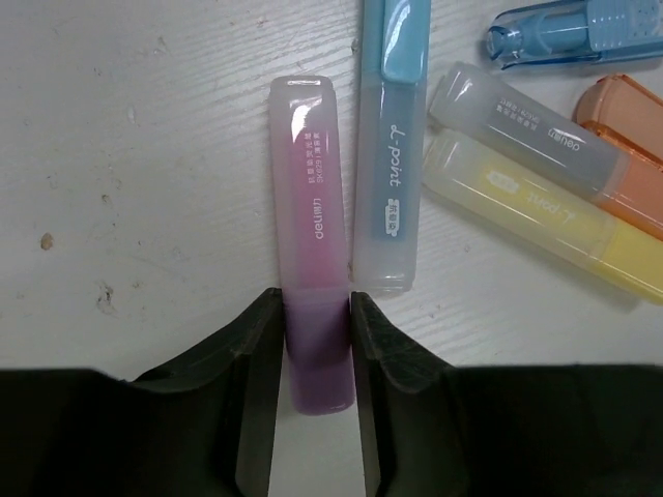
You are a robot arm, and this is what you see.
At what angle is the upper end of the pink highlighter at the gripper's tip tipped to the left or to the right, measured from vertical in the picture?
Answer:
Left by 4 degrees
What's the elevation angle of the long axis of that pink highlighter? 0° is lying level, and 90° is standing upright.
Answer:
3 degrees
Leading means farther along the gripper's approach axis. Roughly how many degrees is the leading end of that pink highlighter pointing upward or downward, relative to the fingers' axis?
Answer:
Up by 41 degrees
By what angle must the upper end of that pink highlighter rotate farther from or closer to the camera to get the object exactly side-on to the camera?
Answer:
Turn it farther from the camera by 1 degree
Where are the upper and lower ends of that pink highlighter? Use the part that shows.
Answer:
(x=300, y=76) and (x=321, y=414)
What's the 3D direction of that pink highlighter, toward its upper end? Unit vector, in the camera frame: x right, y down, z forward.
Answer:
(-0.06, -1.00, -0.02)
